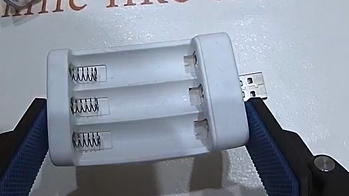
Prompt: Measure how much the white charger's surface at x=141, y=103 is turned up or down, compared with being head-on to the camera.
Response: up by 13 degrees

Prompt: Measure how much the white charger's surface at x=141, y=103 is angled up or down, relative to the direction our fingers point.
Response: up by 43 degrees

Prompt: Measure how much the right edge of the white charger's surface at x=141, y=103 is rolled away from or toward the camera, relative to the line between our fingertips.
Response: 0 degrees

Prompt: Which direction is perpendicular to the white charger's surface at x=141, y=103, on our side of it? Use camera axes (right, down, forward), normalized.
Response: [0.09, -0.24, -0.97]

